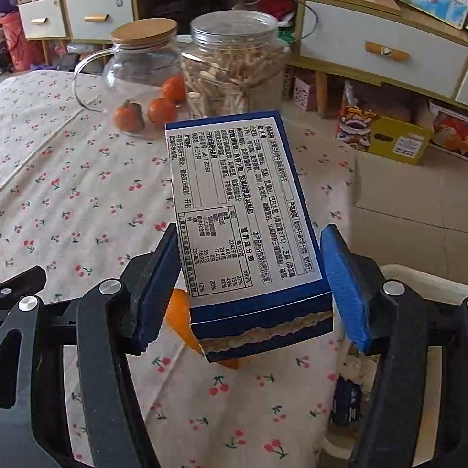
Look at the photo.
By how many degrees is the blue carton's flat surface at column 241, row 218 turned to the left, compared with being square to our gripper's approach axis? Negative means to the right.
-8
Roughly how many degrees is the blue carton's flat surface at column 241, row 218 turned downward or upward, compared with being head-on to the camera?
upward by 19°
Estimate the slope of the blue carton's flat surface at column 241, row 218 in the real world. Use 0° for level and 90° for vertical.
15°
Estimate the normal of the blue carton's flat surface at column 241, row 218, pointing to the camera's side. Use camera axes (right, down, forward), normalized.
[0.03, -0.27, -0.96]
